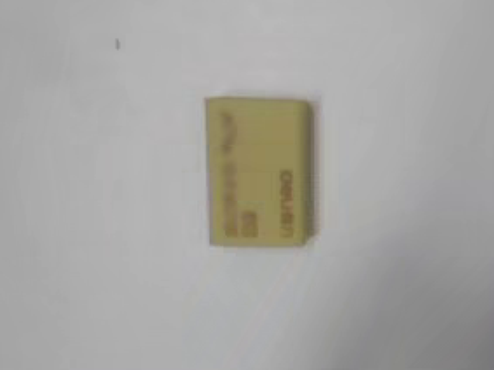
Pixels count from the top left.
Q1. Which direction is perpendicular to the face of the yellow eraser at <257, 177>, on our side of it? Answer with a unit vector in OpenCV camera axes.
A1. [-0.18, 0.12, -0.98]

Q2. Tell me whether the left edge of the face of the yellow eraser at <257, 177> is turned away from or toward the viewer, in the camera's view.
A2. Away

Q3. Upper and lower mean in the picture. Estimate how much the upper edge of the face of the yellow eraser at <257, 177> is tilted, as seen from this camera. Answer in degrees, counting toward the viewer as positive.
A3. 6

